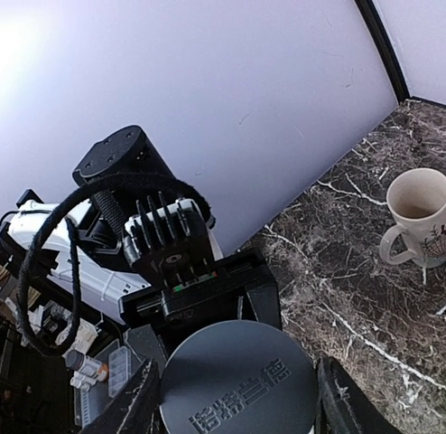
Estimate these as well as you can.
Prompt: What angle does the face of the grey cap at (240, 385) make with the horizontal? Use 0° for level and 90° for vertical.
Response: 40°

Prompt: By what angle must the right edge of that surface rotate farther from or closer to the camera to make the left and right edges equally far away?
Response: turn it closer to the camera by 3°

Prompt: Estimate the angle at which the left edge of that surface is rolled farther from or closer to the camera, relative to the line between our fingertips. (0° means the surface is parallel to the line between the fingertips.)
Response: closer by 3°

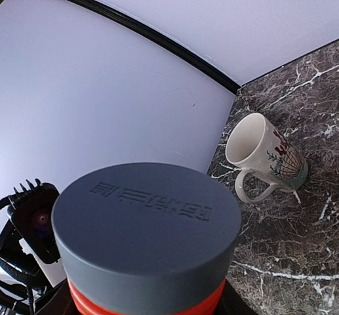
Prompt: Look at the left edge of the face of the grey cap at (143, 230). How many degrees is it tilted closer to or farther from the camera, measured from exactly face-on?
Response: 0°

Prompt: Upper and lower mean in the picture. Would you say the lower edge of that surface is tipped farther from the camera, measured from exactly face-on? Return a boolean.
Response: false

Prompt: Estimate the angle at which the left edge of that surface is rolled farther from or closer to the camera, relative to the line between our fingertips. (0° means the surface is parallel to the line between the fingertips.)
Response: closer by 1°

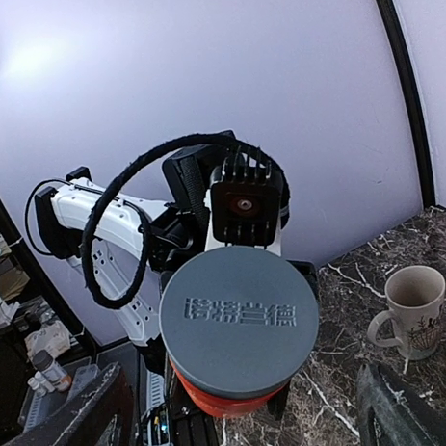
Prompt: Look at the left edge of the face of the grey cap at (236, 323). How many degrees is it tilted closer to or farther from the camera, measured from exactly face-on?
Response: closer by 2°

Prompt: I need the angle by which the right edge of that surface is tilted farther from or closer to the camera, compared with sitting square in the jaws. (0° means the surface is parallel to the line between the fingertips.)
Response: farther by 4°

